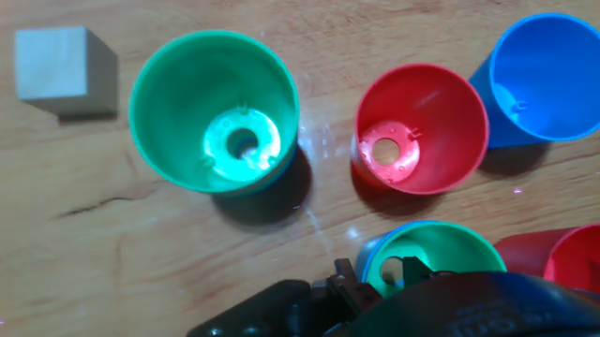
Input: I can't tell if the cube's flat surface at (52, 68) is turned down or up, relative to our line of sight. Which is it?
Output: up
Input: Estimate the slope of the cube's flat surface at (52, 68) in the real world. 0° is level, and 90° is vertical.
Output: 1°
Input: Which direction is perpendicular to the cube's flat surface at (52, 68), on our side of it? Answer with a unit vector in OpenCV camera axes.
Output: x=0.01, y=-0.10, z=-0.99
